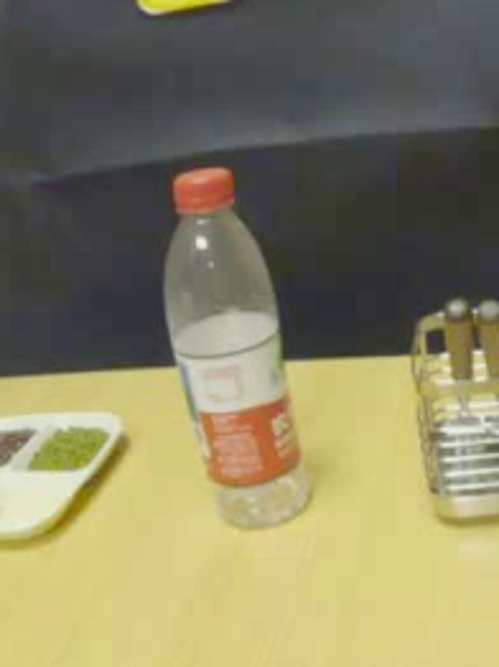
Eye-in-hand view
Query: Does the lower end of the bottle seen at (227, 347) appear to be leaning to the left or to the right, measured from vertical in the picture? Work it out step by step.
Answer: Ends: lower (272, 525); upper (201, 168)
Result: Right
